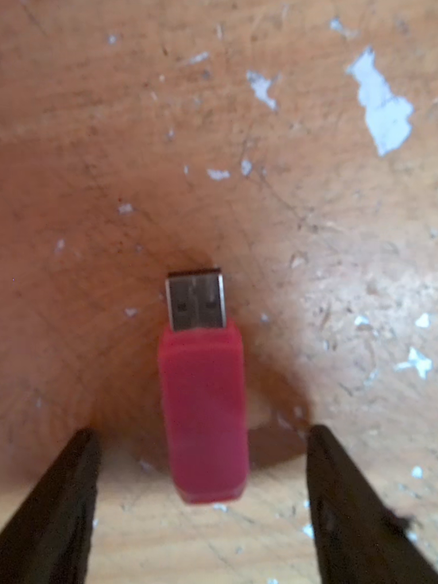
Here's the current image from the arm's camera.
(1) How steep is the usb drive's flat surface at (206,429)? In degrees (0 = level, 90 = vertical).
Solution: 2 deg
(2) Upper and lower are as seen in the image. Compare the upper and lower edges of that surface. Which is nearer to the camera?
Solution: the upper edge
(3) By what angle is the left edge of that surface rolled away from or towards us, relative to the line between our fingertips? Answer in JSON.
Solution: {"direction": "towards", "degrees": 3}
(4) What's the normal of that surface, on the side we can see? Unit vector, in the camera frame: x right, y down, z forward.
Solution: x=0.09, y=0.37, z=-0.92
